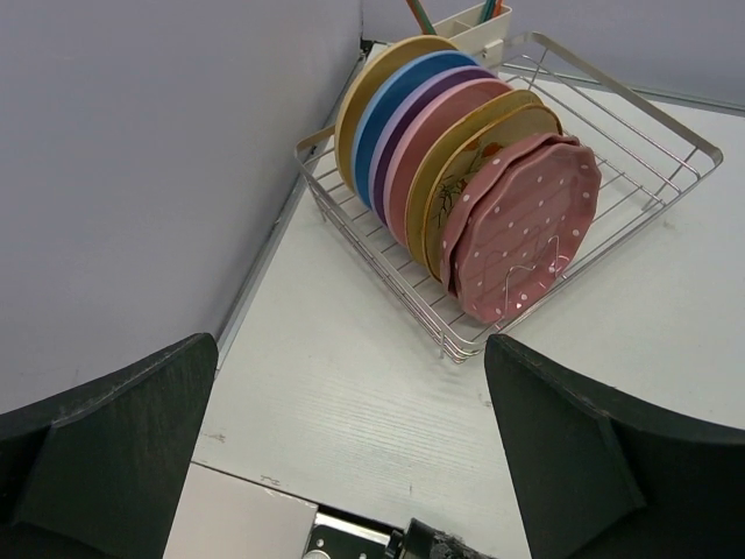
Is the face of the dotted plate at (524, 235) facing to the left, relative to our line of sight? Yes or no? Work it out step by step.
Normal (right, down, forward): x=0.59, y=0.50, z=-0.64
Result: No
